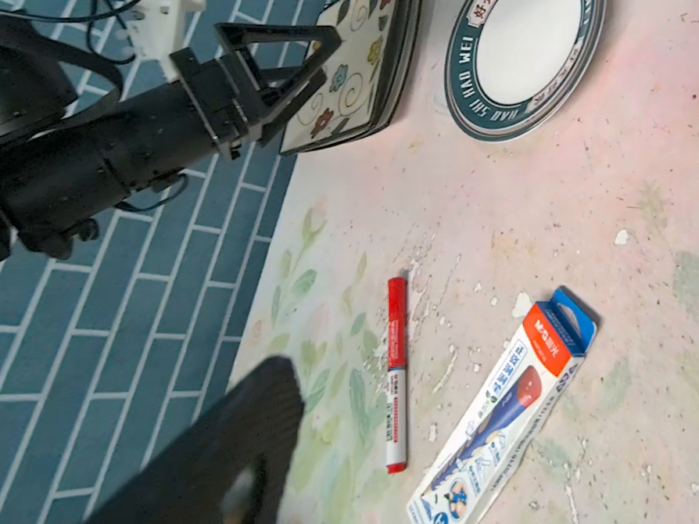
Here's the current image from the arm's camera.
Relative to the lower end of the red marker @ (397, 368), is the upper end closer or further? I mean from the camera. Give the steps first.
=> Ends: upper (397, 277); lower (396, 473)
Axis, lower to upper (right, down, forward): [0.01, -0.94, 0.33]
Result: further
